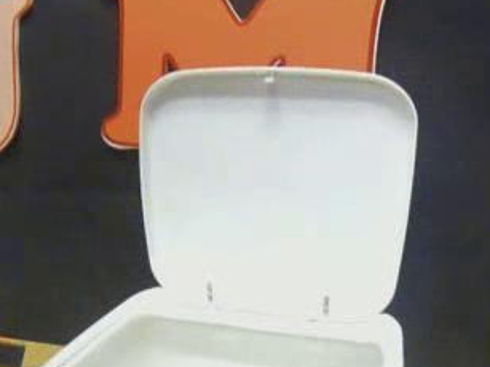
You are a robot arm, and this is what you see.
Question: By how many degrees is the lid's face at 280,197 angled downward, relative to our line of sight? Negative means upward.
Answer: 9

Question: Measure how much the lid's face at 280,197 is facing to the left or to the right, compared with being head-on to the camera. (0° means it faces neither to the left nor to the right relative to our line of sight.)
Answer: to the left by 16 degrees

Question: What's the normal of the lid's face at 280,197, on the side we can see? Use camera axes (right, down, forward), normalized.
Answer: x=-0.34, y=0.12, z=-0.93

